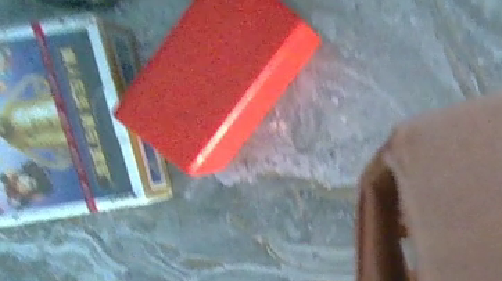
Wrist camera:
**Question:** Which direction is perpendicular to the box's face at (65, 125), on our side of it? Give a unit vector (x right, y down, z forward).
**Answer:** (-0.29, 0.02, -0.96)

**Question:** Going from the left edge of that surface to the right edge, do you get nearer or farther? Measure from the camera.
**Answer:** Nearer

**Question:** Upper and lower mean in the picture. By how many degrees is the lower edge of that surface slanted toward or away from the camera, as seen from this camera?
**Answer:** 1 degree away

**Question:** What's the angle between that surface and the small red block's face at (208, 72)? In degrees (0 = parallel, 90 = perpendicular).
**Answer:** 1 degree

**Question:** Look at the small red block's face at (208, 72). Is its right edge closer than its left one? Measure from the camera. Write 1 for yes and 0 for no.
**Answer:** 1

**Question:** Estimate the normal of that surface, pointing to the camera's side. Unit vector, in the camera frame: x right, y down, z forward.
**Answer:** (-0.27, 0.03, -0.96)

